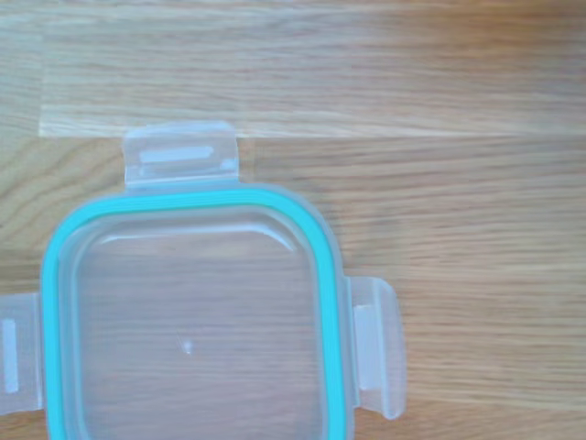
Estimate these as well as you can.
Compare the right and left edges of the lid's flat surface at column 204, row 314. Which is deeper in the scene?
the left edge
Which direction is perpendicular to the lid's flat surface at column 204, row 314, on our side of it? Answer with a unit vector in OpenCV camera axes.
x=-0.19, y=-0.06, z=-0.98
